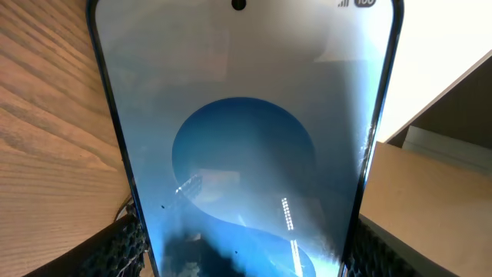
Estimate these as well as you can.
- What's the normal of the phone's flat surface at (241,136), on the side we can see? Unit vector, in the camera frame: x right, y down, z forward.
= [-0.06, 0.38, -0.92]
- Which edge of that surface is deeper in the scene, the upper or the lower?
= The lower edge.
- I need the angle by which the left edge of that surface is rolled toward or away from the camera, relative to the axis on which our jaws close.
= Away from the camera by 3 deg.
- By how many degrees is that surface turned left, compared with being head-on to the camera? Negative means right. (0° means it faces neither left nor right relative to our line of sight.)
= 4
